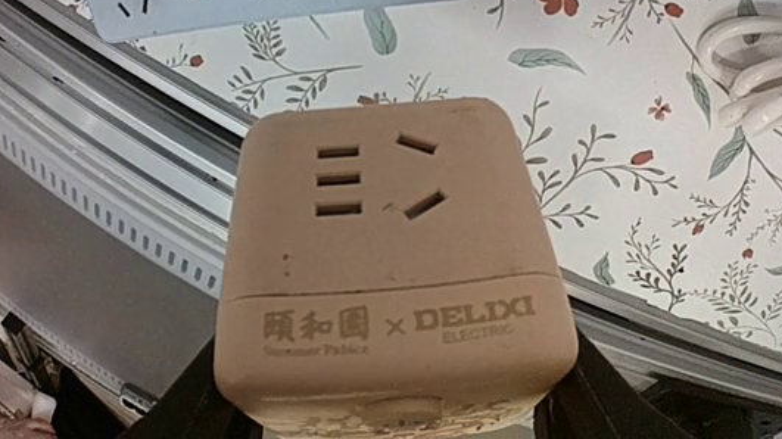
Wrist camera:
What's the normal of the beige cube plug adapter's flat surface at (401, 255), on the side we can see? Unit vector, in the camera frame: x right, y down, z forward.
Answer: [-0.03, -0.54, -0.84]
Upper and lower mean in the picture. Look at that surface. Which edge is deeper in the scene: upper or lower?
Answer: upper
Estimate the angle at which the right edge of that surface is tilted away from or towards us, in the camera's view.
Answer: 1 deg towards
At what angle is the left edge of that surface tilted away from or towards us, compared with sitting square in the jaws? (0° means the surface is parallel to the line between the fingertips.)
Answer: 0 deg
